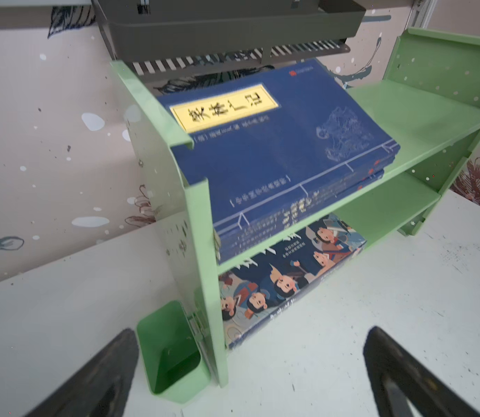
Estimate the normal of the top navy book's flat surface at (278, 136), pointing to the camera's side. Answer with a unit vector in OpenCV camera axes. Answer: [0.13, -0.52, -0.84]
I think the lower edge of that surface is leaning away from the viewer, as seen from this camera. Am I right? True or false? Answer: false
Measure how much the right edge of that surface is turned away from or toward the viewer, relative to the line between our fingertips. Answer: away from the viewer by 9 degrees
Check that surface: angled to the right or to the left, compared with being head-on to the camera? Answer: to the right
